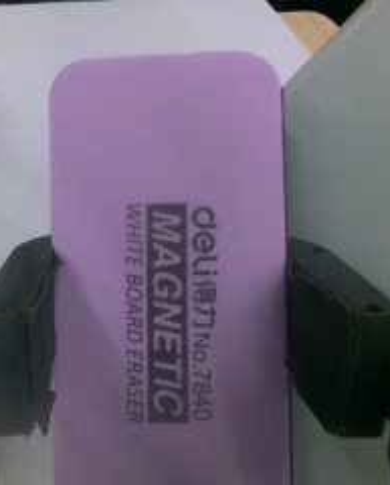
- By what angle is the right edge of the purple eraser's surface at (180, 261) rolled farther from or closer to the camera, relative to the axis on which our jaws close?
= closer to the camera by 7 degrees
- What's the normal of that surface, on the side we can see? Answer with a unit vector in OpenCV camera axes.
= [0.04, 0.03, -1.00]
